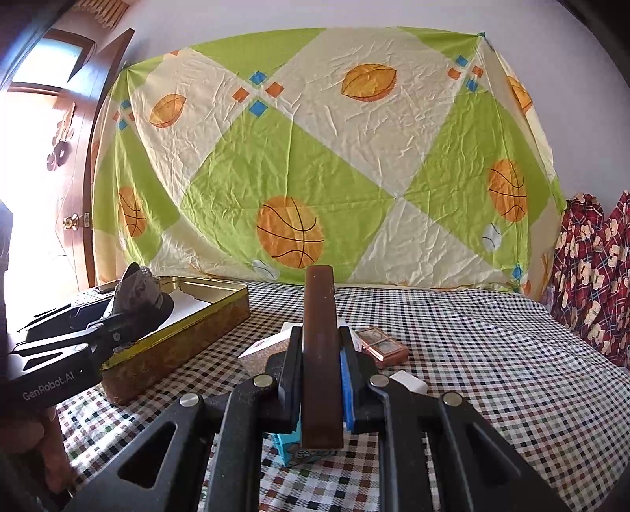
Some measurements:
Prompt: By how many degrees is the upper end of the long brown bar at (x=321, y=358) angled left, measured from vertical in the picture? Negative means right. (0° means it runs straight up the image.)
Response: 2

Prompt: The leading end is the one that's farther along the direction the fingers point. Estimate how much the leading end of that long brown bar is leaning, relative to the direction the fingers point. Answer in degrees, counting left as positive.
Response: 1

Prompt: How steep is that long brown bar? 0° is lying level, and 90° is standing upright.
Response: 29 degrees

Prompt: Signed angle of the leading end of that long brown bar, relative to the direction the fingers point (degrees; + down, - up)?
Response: -27

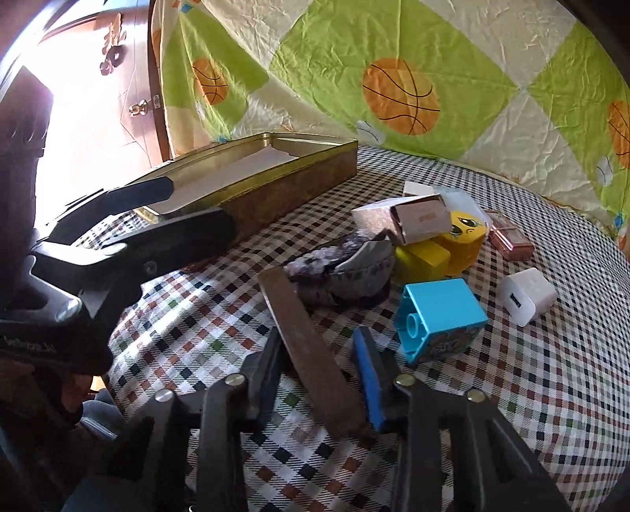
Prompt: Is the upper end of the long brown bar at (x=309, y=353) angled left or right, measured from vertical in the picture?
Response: left

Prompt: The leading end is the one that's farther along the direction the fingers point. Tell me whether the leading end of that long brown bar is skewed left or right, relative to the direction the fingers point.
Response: left

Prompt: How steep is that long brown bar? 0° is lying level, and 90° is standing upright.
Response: 0 degrees

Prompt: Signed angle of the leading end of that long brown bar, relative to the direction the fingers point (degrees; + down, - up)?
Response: -26

